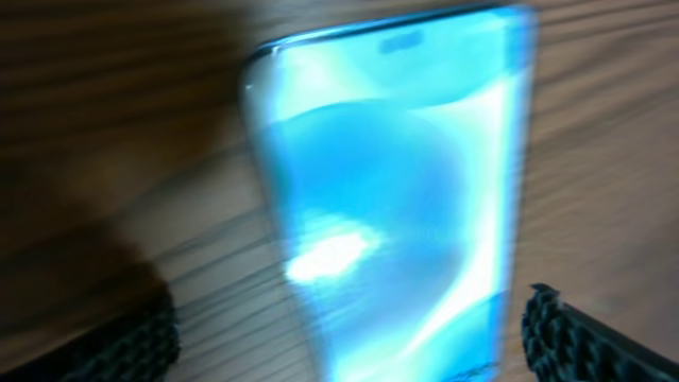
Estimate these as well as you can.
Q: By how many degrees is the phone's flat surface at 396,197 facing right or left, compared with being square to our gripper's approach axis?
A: Right by 20 degrees.
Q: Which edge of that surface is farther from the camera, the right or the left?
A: The right edge.
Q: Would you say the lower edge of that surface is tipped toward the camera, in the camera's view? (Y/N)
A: N
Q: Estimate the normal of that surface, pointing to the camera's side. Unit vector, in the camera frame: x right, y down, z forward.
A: [0.33, 0.38, -0.86]
